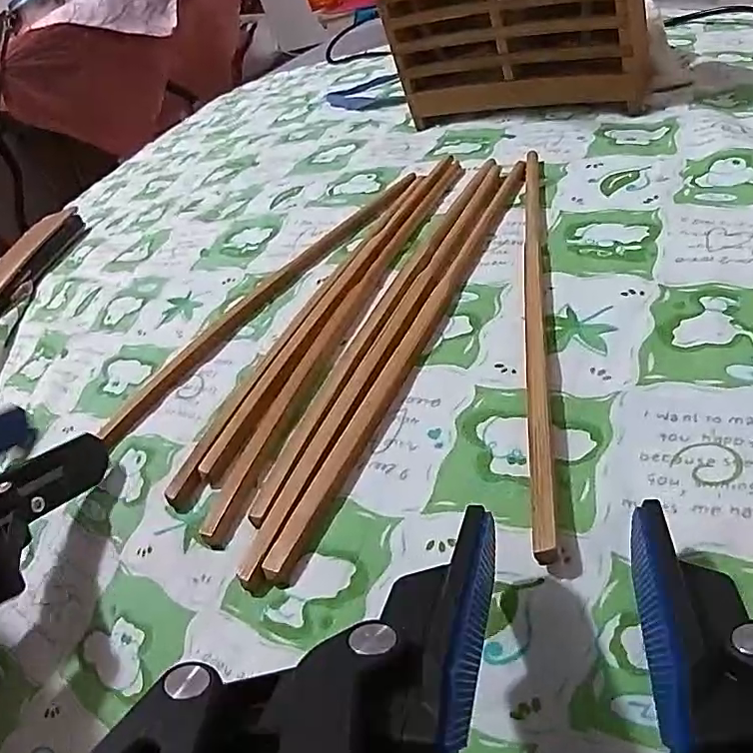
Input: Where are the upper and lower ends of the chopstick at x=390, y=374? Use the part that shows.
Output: x=526, y=169 and x=269, y=587
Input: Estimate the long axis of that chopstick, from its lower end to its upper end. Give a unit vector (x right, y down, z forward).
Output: x=0.45, y=-0.70, z=0.55
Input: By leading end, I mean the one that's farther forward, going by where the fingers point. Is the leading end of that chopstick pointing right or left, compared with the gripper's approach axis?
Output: Right.
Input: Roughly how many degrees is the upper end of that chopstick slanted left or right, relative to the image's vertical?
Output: Right by 32 deg.
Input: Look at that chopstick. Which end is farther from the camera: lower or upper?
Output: Upper.
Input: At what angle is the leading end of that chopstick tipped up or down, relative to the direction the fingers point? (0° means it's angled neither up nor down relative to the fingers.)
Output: Up by 31 deg.
